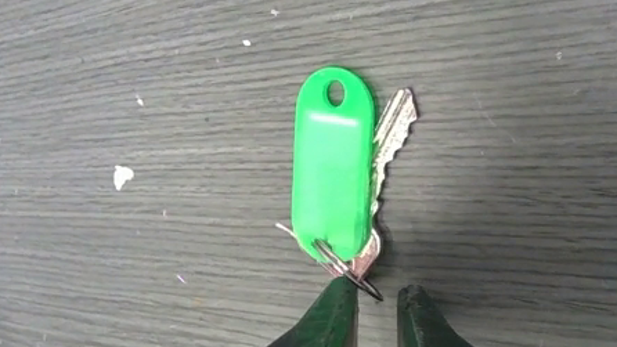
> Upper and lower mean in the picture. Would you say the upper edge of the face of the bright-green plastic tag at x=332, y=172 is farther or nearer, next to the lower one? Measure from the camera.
Nearer.
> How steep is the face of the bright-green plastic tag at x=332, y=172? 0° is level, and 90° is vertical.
4 degrees.
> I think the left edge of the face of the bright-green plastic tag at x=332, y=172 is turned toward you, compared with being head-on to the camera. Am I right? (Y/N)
N
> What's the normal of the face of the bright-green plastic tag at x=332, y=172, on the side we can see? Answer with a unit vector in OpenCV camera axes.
[-0.51, 0.20, -0.84]
